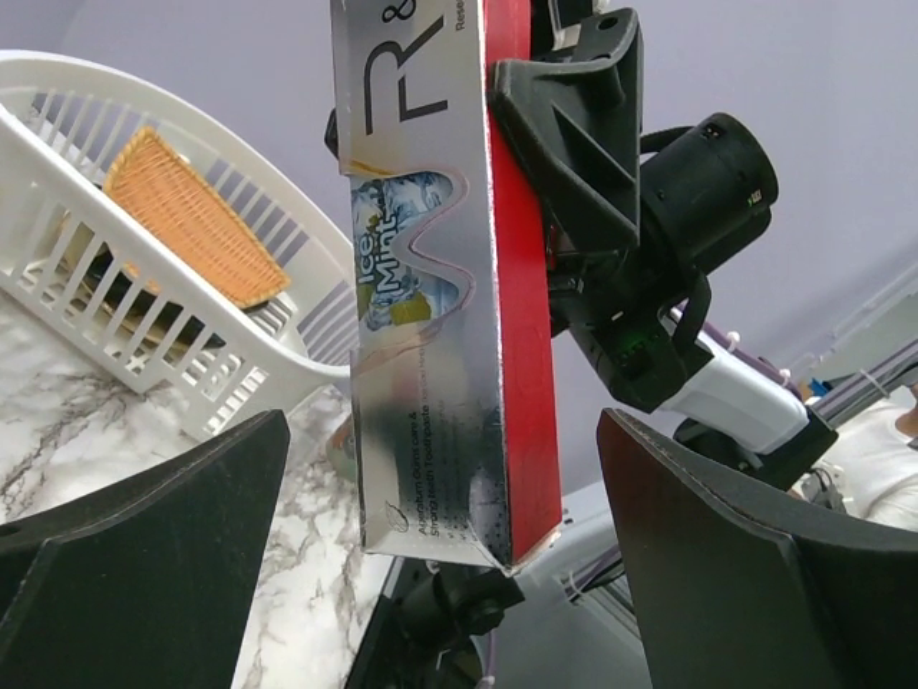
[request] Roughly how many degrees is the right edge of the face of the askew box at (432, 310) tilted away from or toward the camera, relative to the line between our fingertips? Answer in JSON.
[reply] {"direction": "toward", "degrees": 29}
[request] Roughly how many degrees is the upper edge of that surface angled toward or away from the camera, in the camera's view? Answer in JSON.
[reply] {"direction": "away", "degrees": 5}
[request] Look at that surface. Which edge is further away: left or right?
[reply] Left
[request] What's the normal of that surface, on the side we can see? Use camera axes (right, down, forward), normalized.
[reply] (-0.49, -0.02, -0.87)
